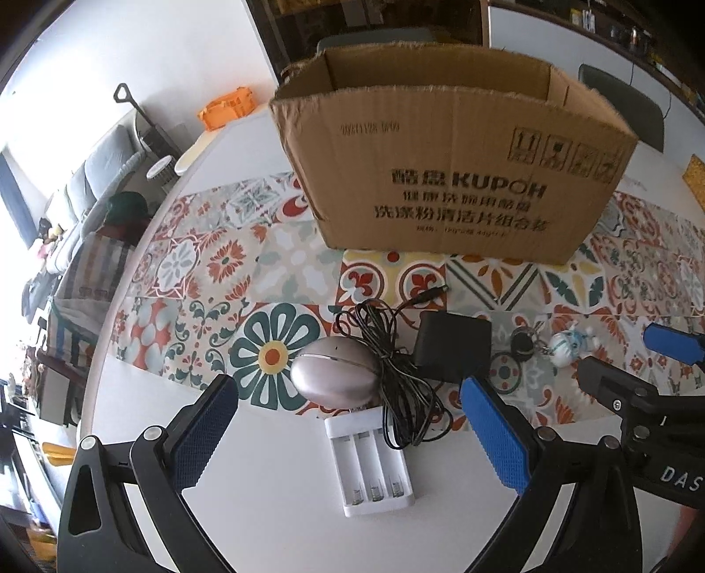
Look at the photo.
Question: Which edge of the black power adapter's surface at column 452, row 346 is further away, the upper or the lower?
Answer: The upper edge.

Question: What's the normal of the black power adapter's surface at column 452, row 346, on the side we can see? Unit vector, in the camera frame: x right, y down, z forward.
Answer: x=-0.15, y=-0.53, z=-0.84

